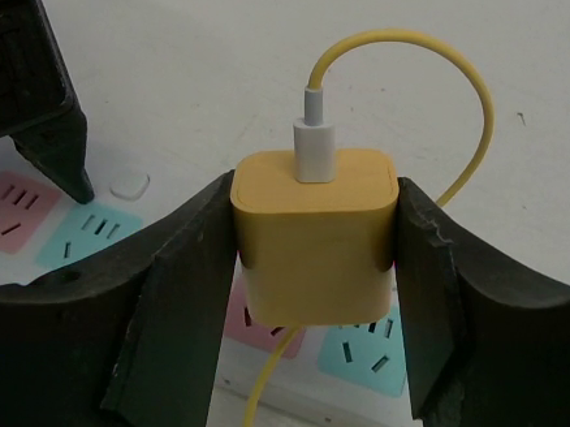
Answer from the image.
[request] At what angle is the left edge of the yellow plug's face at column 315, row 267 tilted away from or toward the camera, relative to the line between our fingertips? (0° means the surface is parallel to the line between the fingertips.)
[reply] 1 degree toward.
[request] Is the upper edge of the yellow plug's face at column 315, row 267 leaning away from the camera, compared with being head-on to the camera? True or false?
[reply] False.
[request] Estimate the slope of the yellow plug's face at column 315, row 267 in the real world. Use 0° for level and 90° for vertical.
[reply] 70 degrees.
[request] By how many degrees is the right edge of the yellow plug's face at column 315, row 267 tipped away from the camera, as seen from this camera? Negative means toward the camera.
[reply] -2
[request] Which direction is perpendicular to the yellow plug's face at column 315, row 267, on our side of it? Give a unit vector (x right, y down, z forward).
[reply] (-0.08, 0.65, -0.75)
